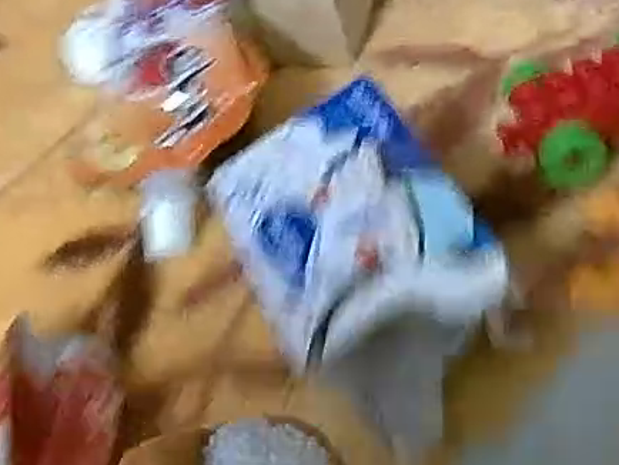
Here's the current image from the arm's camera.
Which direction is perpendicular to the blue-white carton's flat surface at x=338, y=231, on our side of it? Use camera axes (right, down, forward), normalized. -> x=-0.35, y=-0.51, z=-0.78
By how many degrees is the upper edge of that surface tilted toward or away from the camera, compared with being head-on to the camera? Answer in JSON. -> {"direction": "away", "degrees": 33}
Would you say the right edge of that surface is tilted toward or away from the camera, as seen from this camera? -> Toward.
